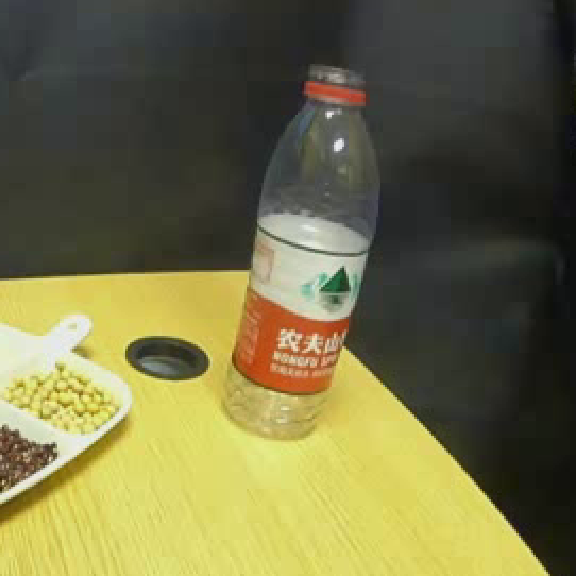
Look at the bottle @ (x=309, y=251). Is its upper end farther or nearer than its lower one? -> nearer
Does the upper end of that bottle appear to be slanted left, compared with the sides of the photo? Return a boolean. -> false
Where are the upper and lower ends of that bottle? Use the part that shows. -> (x=335, y=67) and (x=261, y=433)
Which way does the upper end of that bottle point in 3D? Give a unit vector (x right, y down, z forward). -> x=0.22, y=-0.96, z=-0.19
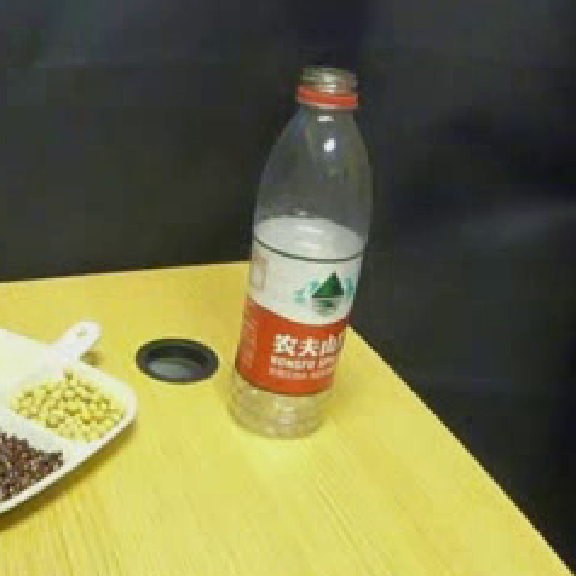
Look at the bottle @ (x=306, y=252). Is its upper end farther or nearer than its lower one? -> nearer
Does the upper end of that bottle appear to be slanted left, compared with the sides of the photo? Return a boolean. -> false
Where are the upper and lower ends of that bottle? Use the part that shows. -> (x=326, y=67) and (x=269, y=434)
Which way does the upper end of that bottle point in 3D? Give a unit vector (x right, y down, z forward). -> x=0.15, y=-0.96, z=-0.25
